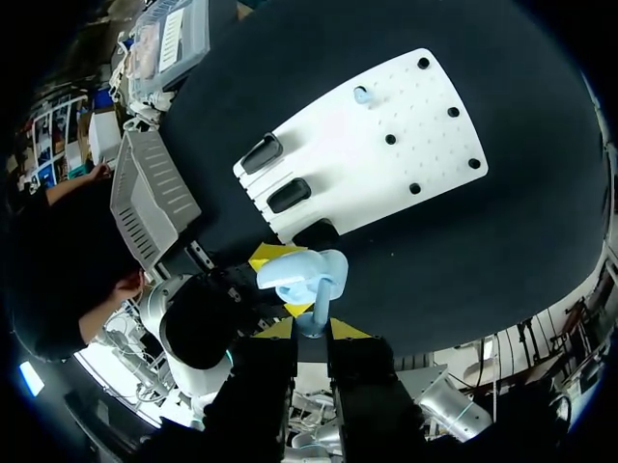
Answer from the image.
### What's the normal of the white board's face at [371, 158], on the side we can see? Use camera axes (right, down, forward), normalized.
[-0.33, 0.47, -0.82]

